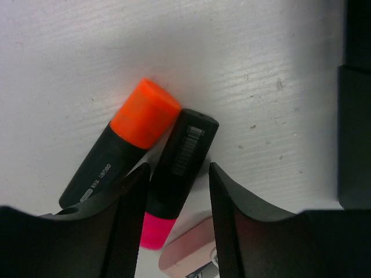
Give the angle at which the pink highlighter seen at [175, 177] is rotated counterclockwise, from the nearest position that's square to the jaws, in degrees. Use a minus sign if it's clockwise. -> -23
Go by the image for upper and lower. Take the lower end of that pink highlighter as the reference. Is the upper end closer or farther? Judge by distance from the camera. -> closer
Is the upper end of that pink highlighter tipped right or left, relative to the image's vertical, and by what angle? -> right by 21°
